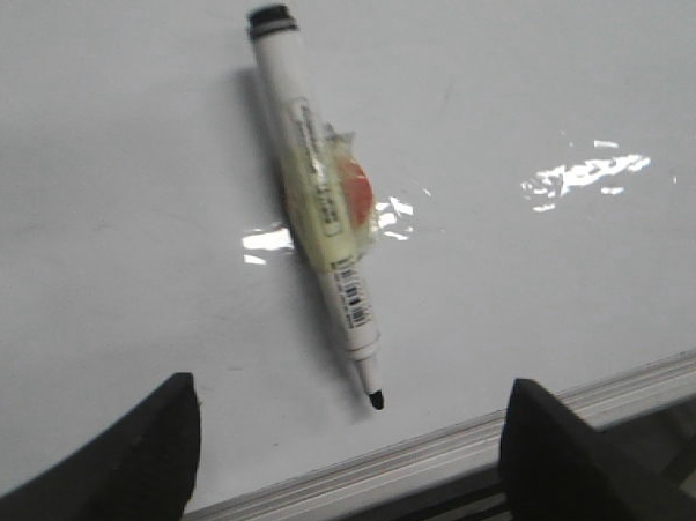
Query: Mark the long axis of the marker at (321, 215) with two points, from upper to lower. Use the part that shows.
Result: (261, 8) and (378, 409)
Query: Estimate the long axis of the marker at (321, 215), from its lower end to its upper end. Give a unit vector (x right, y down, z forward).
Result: x=-0.27, y=-0.94, z=-0.23
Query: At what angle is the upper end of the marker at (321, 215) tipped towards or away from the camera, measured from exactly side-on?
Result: towards by 9 deg
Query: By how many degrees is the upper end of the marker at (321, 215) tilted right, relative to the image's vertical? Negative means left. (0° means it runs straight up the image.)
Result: -16
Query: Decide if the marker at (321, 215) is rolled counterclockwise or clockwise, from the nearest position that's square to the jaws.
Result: counterclockwise
